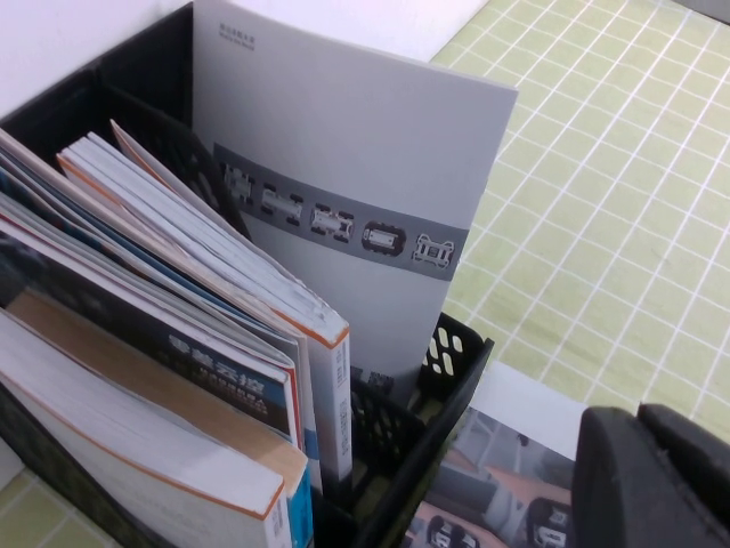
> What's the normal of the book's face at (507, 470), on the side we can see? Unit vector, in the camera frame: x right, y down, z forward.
[0.04, -0.60, -0.80]
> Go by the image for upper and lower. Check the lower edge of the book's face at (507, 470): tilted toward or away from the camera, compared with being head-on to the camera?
toward
